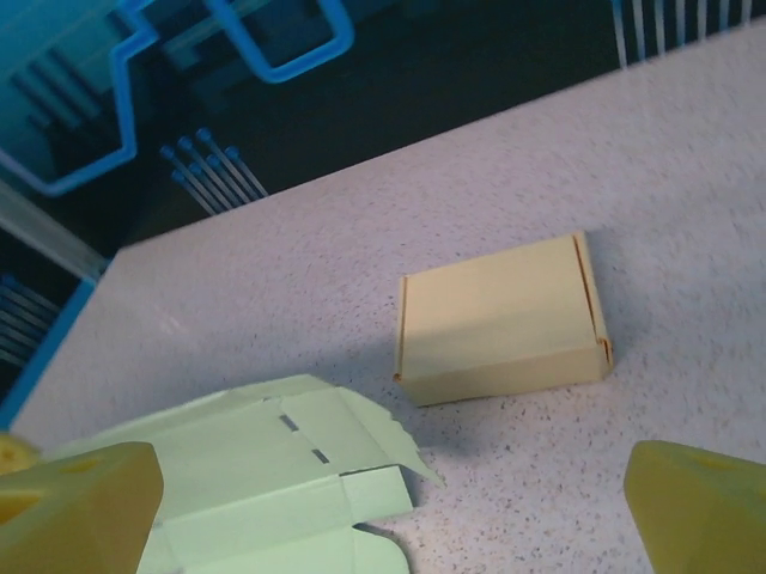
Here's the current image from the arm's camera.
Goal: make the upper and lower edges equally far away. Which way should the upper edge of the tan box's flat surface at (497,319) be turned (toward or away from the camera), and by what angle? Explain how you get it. Normal (right, down, forward): x=-0.47, y=-0.57, z=-0.67
Result: Turn it 33 degrees toward the camera.
